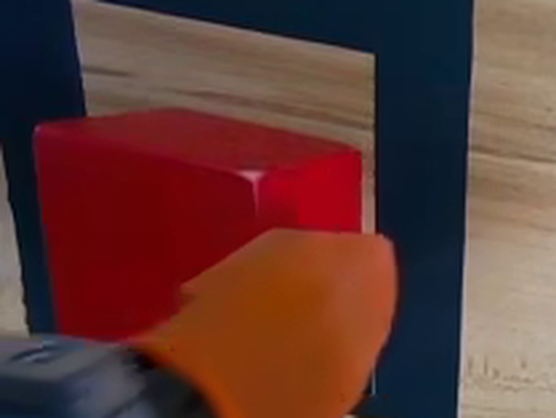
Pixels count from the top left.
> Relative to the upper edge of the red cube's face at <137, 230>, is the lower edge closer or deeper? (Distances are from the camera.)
Deeper.
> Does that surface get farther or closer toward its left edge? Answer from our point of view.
Farther.
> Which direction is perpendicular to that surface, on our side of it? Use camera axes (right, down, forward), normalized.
x=-0.51, y=0.20, z=-0.84
